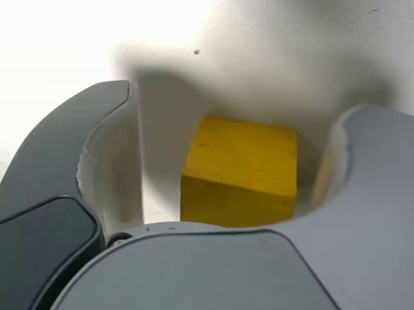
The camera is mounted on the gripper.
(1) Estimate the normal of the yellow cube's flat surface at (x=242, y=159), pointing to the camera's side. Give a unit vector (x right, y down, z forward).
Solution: (0.10, -0.75, -0.65)
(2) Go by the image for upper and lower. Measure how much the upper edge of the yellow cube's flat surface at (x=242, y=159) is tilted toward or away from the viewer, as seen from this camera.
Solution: 49° away from the viewer
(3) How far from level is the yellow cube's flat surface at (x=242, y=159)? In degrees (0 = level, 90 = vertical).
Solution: 90°
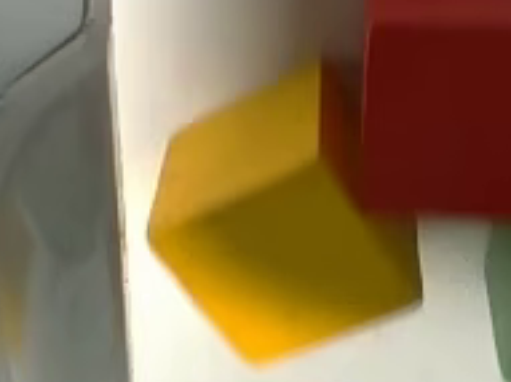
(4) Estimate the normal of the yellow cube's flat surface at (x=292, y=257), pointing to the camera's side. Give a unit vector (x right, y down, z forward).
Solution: (-0.05, 0.57, -0.82)
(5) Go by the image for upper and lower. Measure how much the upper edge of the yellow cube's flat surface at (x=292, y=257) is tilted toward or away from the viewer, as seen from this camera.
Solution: 38° toward the viewer
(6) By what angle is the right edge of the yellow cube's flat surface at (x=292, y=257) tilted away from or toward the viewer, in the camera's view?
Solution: 2° toward the viewer
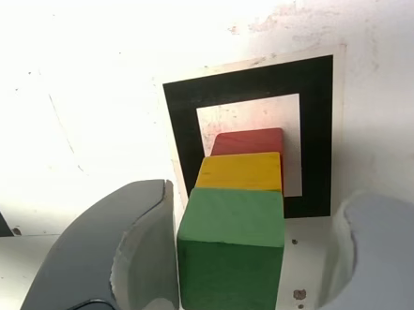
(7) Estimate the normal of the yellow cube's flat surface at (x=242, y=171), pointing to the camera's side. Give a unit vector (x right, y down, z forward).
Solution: (-0.08, -0.92, -0.37)
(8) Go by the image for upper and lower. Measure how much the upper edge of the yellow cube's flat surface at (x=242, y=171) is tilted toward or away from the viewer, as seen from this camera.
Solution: 65° away from the viewer
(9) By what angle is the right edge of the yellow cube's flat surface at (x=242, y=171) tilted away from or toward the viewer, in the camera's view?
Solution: 4° toward the viewer
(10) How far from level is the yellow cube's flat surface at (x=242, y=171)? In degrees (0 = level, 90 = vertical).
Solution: 87°
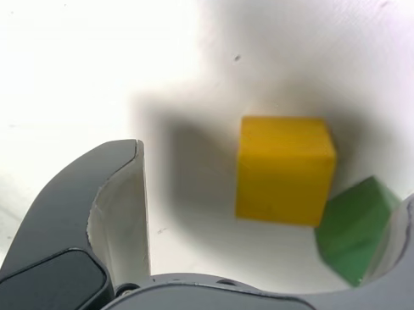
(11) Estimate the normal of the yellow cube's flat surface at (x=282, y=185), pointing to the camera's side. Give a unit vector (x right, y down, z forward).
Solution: (-0.11, 0.46, -0.88)
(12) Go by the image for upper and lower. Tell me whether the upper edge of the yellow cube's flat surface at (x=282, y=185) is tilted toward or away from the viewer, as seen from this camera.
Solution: toward the viewer
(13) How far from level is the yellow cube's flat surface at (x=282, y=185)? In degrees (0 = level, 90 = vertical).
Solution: 3°
